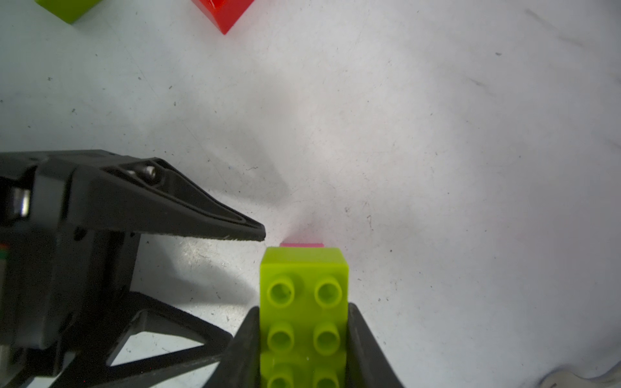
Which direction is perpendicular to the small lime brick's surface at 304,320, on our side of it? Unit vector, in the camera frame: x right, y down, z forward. x=0.09, y=0.05, z=-1.00
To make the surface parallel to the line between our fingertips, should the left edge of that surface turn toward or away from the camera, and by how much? turn it 3° away from the camera
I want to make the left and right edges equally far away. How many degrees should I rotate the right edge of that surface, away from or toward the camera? turn it 4° toward the camera
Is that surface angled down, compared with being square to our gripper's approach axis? no
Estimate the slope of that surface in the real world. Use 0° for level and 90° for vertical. 3°
